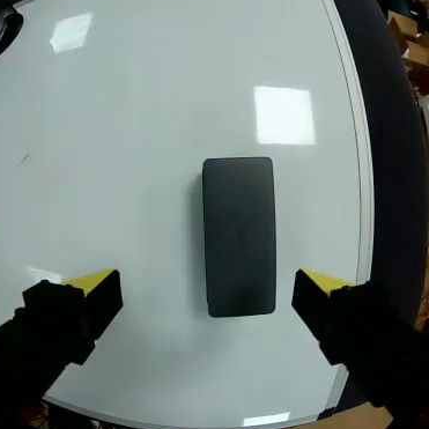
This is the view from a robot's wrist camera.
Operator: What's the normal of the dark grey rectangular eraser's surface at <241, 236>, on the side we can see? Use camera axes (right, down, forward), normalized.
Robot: [0.00, 0.00, -1.00]
